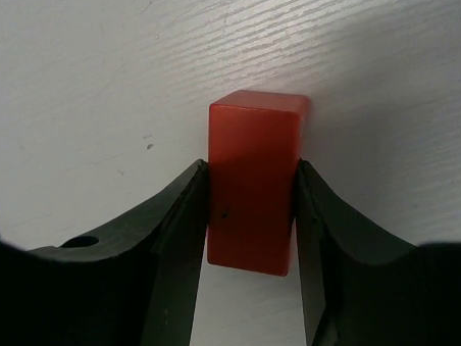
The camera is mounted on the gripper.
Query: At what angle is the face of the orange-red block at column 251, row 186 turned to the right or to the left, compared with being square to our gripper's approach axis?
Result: 14° to the left
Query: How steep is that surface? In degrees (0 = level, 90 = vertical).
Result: 1°
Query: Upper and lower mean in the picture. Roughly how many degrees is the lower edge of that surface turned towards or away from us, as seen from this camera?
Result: 21° away from us
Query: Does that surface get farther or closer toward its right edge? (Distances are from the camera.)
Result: closer
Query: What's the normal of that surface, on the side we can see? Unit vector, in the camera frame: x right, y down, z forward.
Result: (-0.28, 0.32, -0.91)
